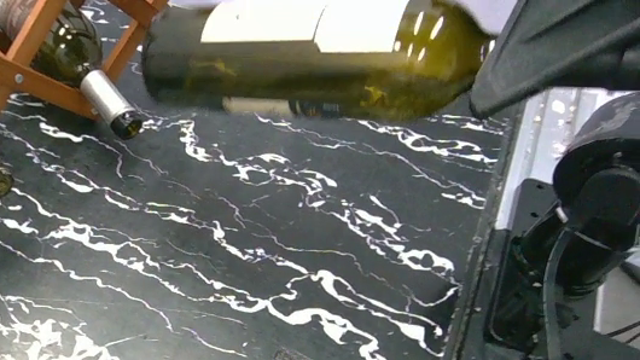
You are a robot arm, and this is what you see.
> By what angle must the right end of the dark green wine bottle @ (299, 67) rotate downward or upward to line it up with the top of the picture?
Turn it up by 2 degrees
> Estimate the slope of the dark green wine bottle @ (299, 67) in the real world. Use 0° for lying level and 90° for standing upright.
16 degrees
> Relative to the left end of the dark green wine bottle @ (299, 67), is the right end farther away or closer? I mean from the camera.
Closer
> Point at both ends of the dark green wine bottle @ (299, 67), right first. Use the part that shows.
(484, 74) and (141, 61)
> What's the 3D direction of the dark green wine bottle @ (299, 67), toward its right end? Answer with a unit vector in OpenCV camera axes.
x=0.95, y=0.18, z=-0.26
